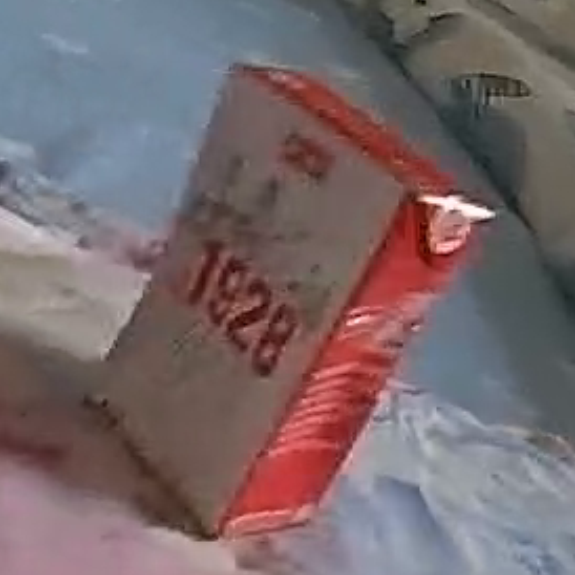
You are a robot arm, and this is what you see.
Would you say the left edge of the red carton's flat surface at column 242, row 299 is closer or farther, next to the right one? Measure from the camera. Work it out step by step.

Normal (right, down, forward): x=-0.58, y=-0.05, z=-0.81
Result: Farther

